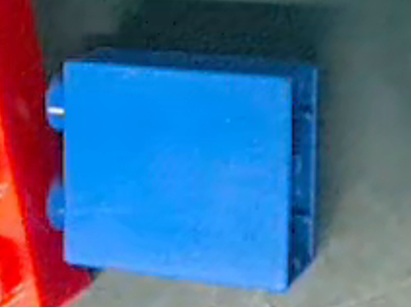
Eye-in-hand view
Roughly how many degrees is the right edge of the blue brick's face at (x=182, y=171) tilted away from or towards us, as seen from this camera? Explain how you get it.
Normal (right, down, forward): x=-0.32, y=0.19, z=-0.93
Result: Towards by 20°.
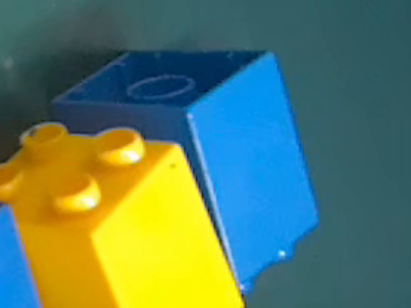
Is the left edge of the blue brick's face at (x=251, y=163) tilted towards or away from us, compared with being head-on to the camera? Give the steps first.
Normal (right, down, forward): x=0.85, y=0.04, z=-0.52
Result: Towards.
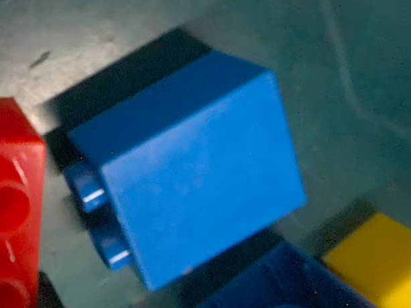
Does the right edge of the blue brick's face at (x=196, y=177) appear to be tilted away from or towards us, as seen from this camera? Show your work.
Normal (right, down, forward): x=0.59, y=0.43, z=-0.69
Result: Away.
